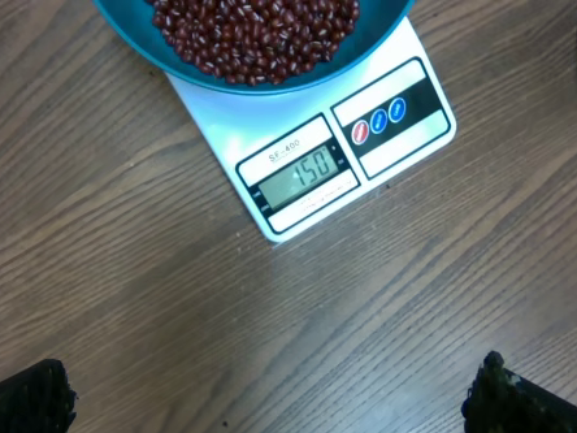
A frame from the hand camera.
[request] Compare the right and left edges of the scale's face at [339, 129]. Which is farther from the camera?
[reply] right
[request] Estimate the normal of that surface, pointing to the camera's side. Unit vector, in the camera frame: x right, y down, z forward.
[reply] [0.13, 0.16, -0.98]
